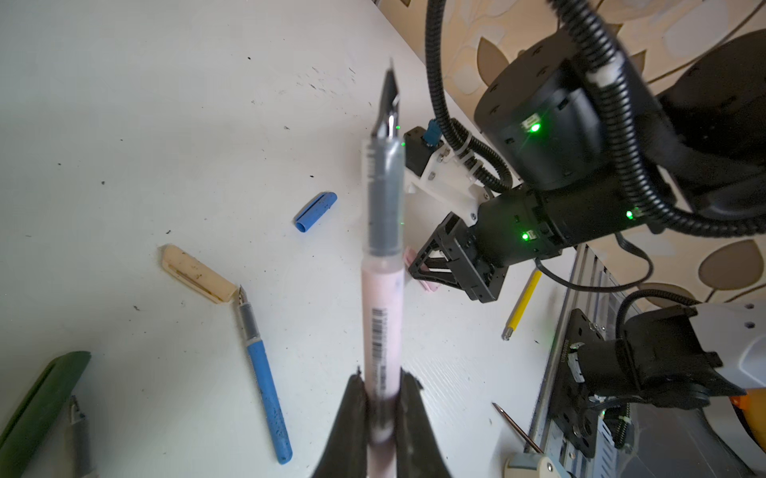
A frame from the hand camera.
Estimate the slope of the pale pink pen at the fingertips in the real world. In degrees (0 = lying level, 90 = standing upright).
40 deg
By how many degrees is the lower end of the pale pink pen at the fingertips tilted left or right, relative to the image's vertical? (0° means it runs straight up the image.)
0 deg
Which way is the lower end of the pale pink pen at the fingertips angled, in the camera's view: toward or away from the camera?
Away
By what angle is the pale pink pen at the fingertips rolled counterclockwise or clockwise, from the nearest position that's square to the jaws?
0 deg
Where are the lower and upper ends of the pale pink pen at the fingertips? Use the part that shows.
column 381, row 477 and column 385, row 68
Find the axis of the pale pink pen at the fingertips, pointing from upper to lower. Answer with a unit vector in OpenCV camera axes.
[-0.01, 0.96, 0.27]
